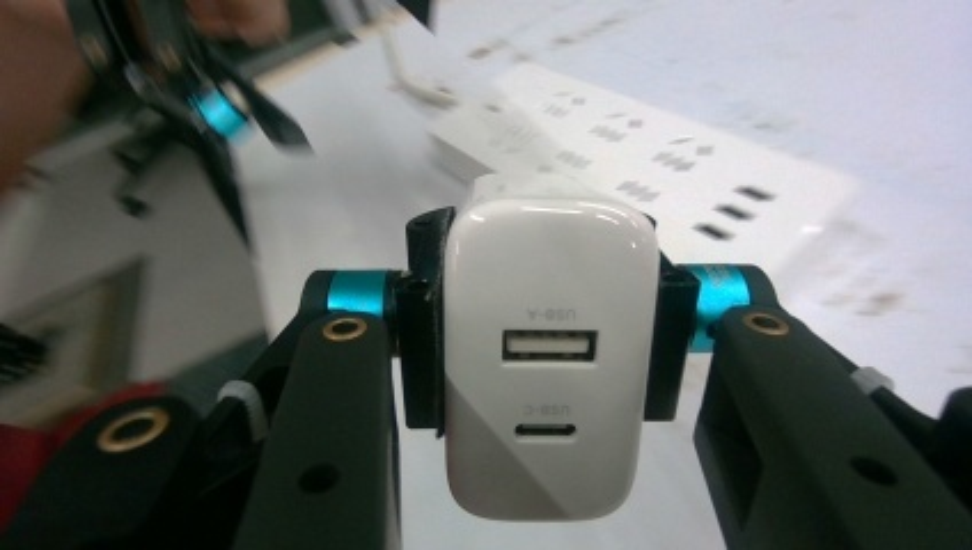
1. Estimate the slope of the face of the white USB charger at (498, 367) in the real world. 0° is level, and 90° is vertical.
56 degrees
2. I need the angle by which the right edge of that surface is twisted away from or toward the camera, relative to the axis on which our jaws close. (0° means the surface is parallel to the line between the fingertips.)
2 degrees toward the camera
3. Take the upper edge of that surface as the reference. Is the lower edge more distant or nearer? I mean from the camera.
more distant
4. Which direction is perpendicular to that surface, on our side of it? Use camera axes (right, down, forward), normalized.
x=-0.03, y=0.25, z=-0.97
